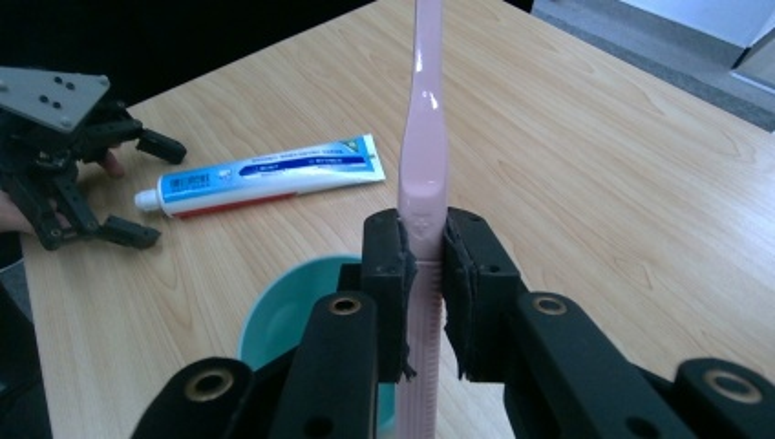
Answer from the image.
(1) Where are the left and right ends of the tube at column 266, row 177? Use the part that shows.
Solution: column 136, row 205 and column 380, row 153
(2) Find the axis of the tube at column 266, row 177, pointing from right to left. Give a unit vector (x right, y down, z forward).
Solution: [-0.95, 0.23, -0.20]
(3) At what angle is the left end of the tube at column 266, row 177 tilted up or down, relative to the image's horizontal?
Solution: down by 12°
